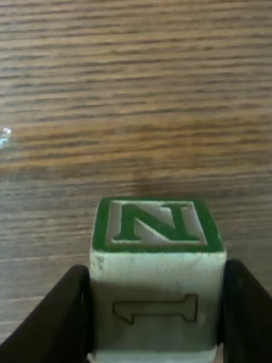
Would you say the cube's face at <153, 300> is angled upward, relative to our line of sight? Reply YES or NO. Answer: NO
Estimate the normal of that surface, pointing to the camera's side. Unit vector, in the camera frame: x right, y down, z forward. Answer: x=-0.01, y=0.23, z=-0.97
